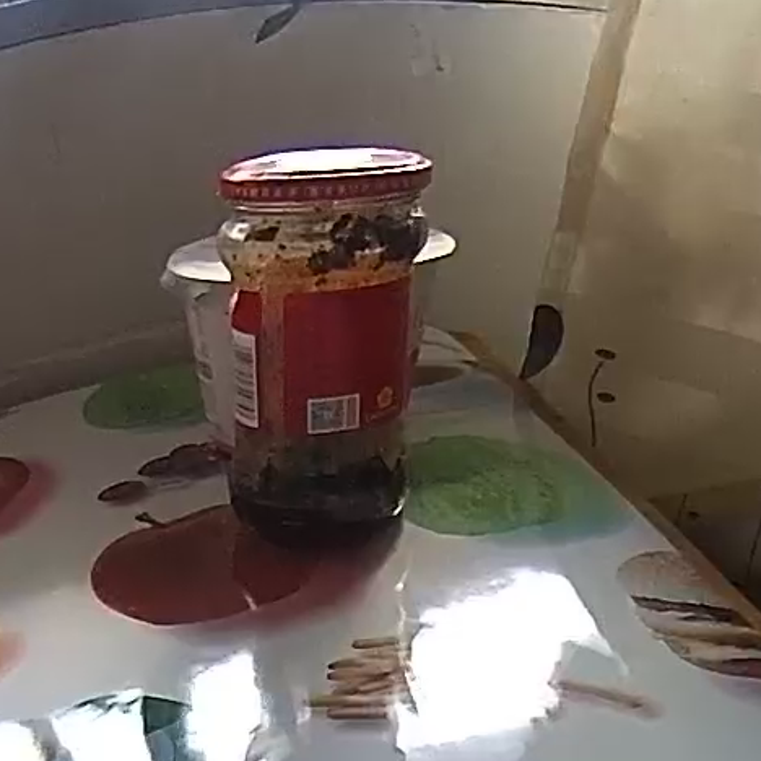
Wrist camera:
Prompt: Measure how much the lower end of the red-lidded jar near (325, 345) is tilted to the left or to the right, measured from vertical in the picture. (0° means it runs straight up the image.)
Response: 3° left

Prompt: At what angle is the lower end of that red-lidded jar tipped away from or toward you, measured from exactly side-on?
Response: 17° away

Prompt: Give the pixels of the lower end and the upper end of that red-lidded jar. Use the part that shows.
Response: (320, 545) and (339, 148)

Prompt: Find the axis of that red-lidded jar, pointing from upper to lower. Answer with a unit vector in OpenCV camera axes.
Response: [-0.03, 0.95, 0.32]

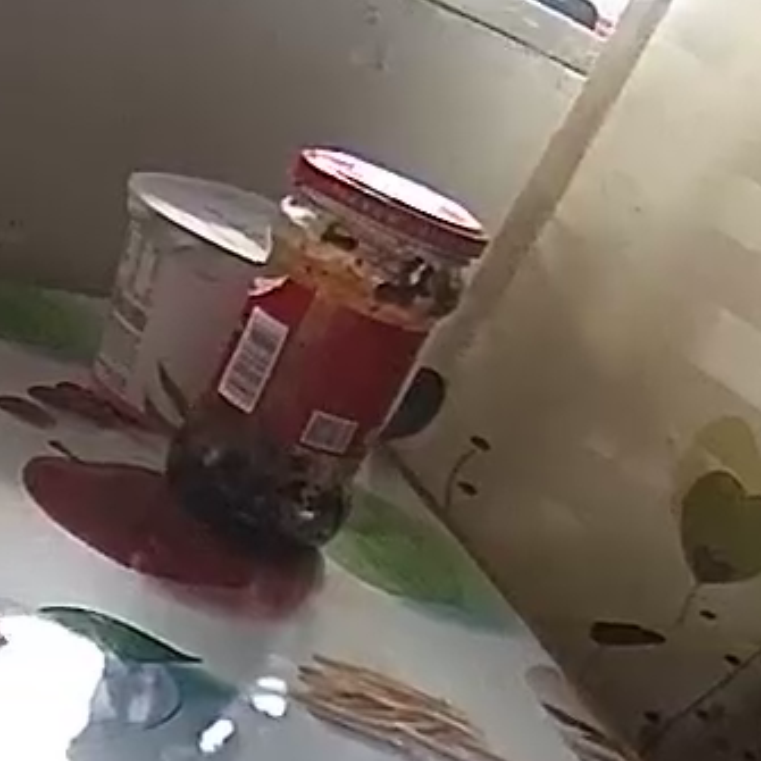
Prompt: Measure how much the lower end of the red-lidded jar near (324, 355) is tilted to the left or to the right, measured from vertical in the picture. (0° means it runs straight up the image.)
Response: 25° left

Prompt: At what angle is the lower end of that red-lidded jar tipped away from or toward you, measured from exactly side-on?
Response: 14° away

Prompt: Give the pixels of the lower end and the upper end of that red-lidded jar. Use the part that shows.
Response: (240, 535) and (408, 178)

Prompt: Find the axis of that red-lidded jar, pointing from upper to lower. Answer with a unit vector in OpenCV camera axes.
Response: [-0.43, 0.87, 0.24]

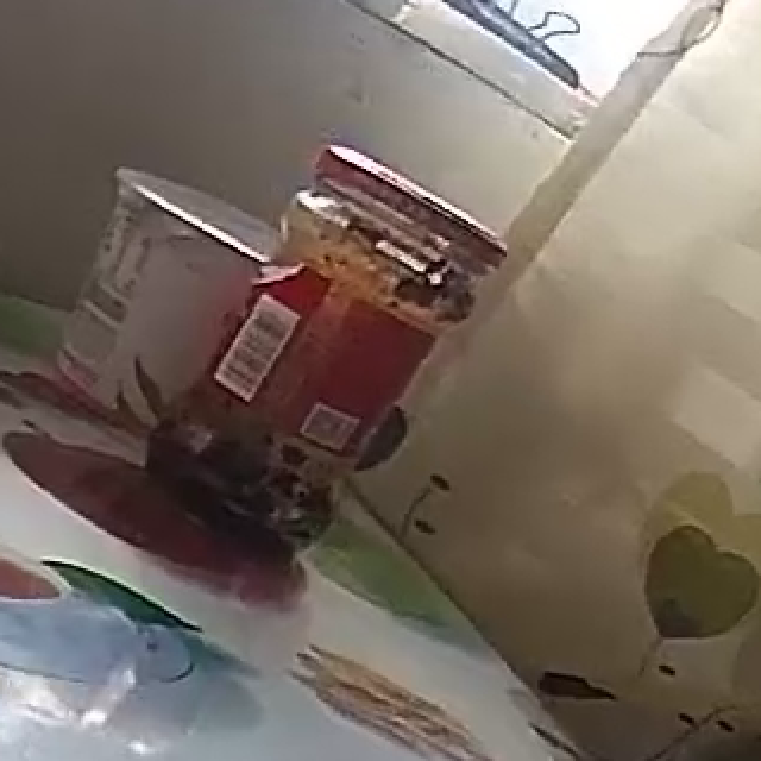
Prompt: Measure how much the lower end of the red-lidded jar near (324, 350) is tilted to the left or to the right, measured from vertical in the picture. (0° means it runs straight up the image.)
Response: 32° left

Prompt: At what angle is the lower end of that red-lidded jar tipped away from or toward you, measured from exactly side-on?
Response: 8° away

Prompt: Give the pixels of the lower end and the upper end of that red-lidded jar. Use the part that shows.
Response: (223, 514) and (427, 189)

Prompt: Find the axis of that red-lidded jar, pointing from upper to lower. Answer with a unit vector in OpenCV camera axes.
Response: [-0.52, 0.84, 0.14]

